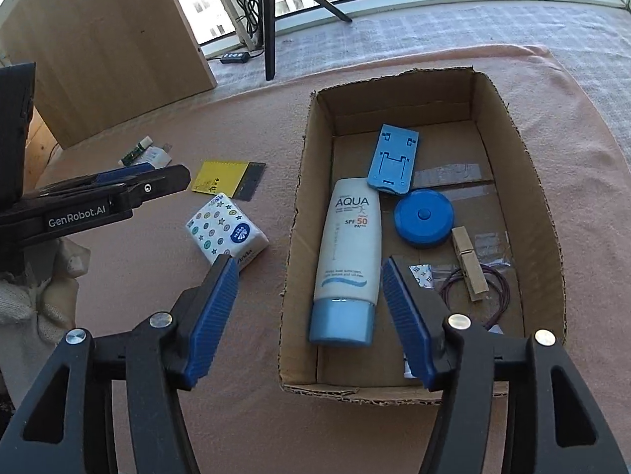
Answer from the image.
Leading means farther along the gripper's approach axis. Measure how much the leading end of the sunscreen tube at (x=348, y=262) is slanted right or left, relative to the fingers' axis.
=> 12° right
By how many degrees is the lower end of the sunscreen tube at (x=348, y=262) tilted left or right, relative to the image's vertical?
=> 7° left
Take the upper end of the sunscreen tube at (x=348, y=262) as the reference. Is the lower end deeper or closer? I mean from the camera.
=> closer
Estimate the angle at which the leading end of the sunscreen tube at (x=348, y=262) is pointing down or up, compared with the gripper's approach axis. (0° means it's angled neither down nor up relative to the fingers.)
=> 36° up
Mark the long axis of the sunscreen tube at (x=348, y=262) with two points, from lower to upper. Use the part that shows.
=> (x=336, y=347) and (x=357, y=177)
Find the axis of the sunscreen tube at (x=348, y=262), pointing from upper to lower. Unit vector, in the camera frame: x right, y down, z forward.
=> x=-0.16, y=0.86, z=-0.49
